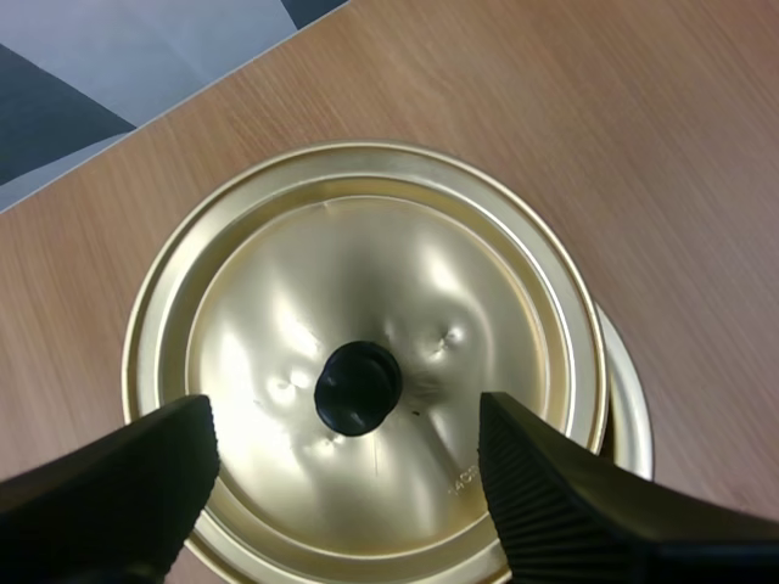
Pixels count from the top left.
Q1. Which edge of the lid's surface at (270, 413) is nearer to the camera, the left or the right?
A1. The right edge.

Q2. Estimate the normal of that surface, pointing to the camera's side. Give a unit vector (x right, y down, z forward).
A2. x=-0.14, y=-0.09, z=-0.99

